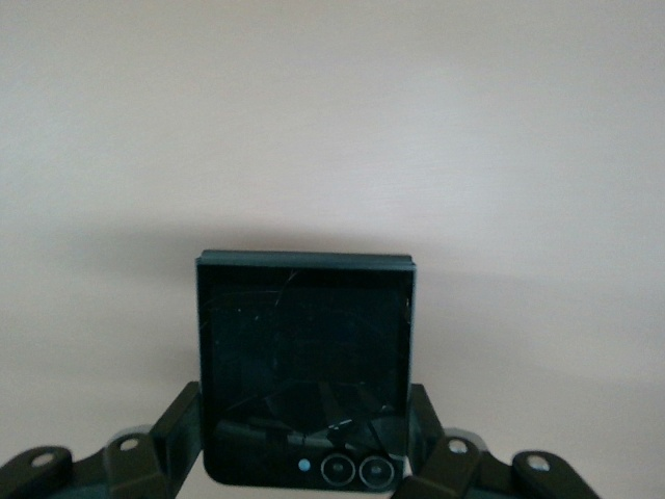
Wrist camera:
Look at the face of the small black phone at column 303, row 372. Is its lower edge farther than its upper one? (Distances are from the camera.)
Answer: Yes.
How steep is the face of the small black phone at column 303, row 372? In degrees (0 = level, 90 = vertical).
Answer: 2 deg.
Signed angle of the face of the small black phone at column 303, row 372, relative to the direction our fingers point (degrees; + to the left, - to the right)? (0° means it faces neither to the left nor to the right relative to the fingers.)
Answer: 4
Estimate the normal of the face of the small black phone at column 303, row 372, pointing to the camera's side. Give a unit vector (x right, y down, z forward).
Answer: (-0.06, 0.09, -0.99)
